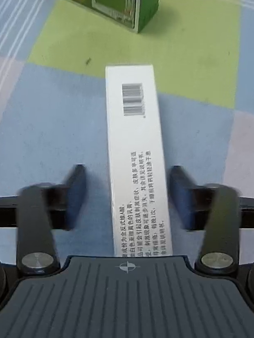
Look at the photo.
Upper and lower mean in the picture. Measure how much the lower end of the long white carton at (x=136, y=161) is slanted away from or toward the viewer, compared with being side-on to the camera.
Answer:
Toward the viewer by 14 degrees
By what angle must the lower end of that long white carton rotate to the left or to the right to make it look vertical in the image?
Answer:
Turn it to the left by 4 degrees
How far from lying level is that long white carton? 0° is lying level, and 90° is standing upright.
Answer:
2 degrees
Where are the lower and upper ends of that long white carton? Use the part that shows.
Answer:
(x=143, y=257) and (x=128, y=64)
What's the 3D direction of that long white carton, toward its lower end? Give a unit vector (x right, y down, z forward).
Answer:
(0.07, 0.98, -0.19)
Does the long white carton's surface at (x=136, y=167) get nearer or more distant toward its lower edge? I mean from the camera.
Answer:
Nearer
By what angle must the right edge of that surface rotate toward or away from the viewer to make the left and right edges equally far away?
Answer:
Turn it toward the viewer by 3 degrees
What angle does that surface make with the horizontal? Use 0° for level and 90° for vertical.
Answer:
2 degrees
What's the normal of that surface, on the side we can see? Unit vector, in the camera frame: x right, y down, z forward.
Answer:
(0.02, -0.19, -0.98)
